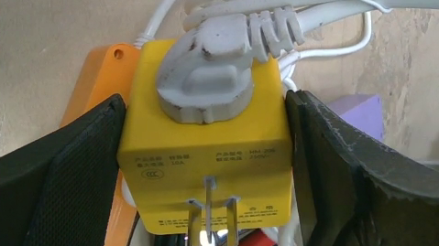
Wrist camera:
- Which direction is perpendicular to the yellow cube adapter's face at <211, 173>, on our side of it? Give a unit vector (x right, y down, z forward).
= (0.09, 0.68, -0.73)
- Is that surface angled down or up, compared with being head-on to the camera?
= down
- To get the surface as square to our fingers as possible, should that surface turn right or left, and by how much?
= turn it left by 7°
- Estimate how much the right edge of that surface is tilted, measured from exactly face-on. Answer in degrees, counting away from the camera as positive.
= 6
